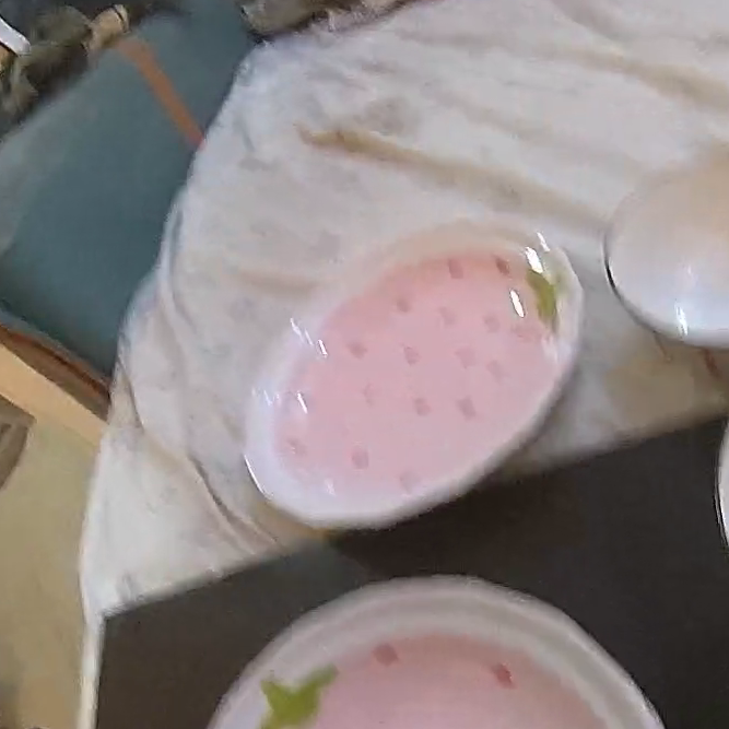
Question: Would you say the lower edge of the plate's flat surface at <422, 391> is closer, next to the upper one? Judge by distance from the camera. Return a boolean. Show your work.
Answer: Normal (right, down, forward): [-0.53, -0.59, -0.60]
Result: True

